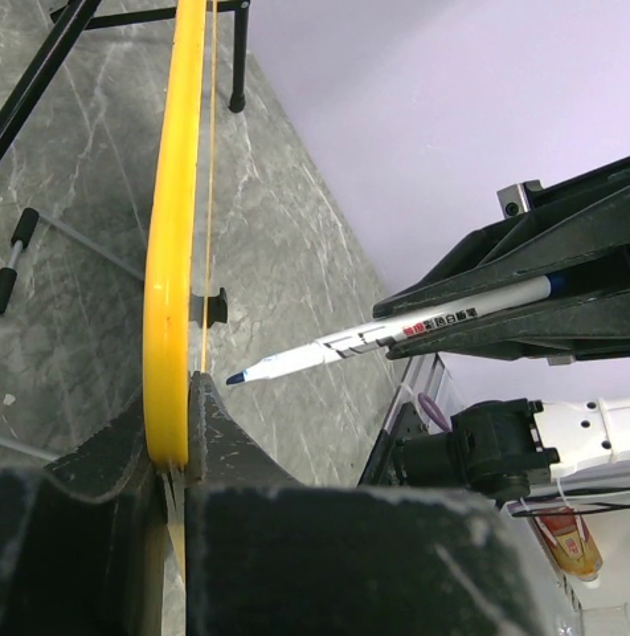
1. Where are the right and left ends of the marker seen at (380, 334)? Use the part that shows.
(564, 281) and (225, 379)
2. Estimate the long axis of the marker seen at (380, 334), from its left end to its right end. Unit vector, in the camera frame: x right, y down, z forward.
x=0.93, y=-0.27, z=0.26
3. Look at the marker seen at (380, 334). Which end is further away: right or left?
right
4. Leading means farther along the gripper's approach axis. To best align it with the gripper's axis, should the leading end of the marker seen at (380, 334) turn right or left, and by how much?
turn it left by 75°
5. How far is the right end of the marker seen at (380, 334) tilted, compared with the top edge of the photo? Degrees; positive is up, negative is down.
16
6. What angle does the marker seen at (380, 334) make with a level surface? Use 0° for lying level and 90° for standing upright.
47°
